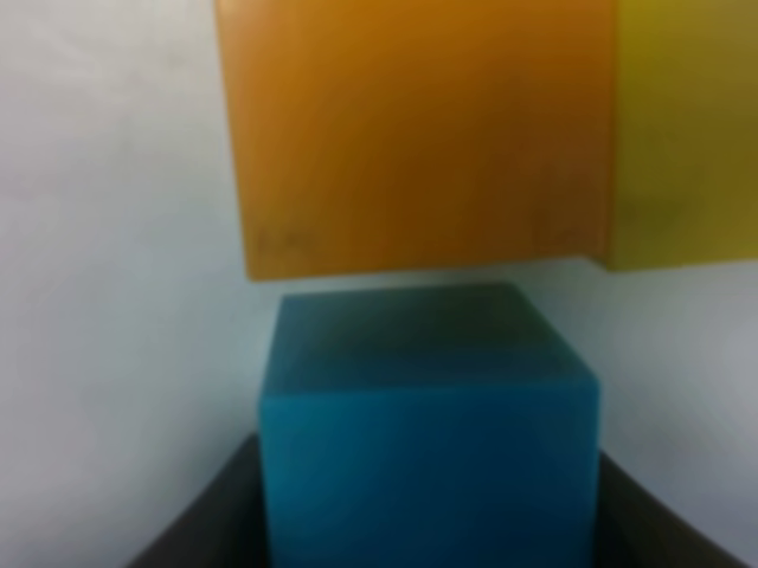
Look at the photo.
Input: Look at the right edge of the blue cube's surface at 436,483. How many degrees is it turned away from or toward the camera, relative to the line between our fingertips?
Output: 1 degree away
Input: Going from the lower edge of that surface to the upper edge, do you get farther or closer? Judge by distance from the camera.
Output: closer
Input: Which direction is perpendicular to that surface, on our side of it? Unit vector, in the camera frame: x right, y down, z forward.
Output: [0.05, 0.28, -0.96]
